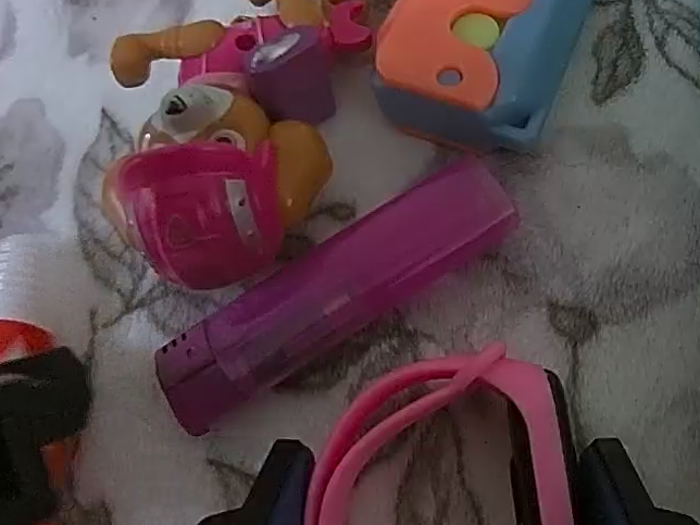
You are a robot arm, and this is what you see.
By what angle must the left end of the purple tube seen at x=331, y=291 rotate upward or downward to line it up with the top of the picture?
turn it 33° up
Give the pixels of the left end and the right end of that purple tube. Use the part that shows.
x=164, y=400 and x=501, y=184
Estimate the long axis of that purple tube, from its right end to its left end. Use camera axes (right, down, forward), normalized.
[-0.84, 0.53, -0.01]
